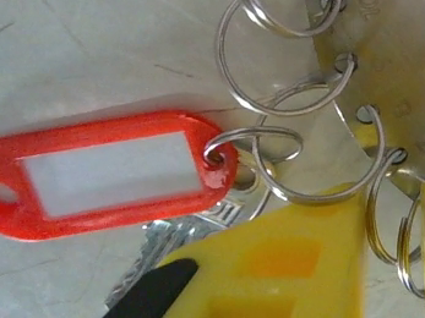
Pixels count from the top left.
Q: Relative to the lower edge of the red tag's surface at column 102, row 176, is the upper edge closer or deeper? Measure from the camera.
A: Closer.
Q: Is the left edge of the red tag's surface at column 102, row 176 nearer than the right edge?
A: No.
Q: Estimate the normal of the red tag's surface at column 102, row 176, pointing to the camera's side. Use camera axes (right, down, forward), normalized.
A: [-0.12, 0.61, -0.78]
